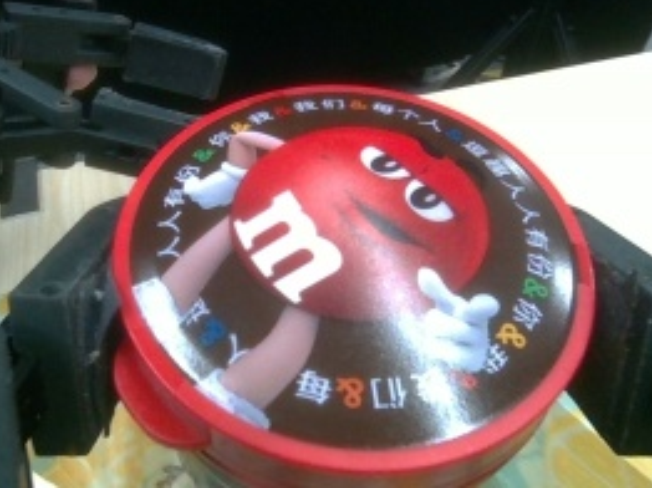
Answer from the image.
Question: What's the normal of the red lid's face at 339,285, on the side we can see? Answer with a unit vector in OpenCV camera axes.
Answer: [0.09, -0.57, -0.81]

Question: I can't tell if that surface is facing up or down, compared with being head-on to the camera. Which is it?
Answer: Up

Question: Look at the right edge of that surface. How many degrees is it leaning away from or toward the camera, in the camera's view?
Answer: 7° away

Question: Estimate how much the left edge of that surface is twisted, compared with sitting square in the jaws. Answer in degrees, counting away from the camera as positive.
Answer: -1

